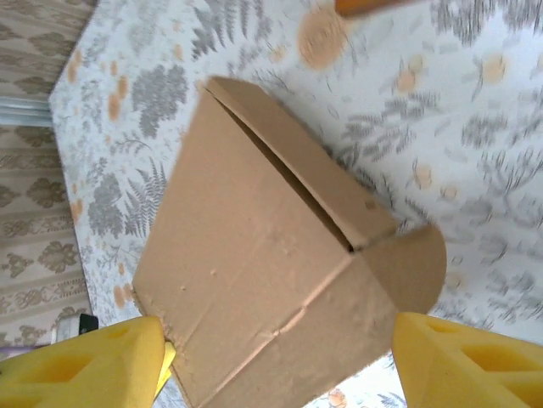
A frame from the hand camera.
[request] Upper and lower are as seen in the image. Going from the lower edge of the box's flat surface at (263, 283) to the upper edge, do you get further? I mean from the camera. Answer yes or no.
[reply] No
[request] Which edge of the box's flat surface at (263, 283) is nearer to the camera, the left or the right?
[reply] Right
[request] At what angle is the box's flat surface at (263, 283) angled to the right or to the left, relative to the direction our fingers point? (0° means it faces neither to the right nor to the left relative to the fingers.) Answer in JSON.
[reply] {"direction": "left", "degrees": 45}
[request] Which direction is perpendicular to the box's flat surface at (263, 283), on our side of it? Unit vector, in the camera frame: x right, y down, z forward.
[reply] (-0.70, 0.16, -0.70)
